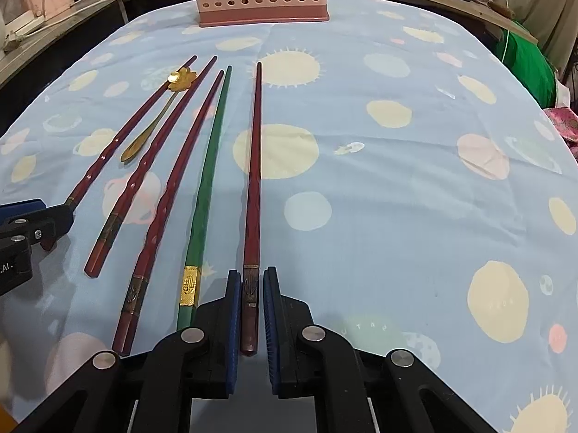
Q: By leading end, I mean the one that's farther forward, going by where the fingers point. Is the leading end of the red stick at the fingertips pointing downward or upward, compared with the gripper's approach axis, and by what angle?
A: Up by 39°
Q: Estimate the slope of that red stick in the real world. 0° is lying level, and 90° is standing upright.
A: 2°
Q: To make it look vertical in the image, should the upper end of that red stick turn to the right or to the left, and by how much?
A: Turn it left by 2°
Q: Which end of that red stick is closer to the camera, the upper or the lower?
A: Lower
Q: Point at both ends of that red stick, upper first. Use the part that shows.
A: 259,62 and 248,355
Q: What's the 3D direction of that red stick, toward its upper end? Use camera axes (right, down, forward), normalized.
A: x=-0.04, y=-0.82, z=0.57
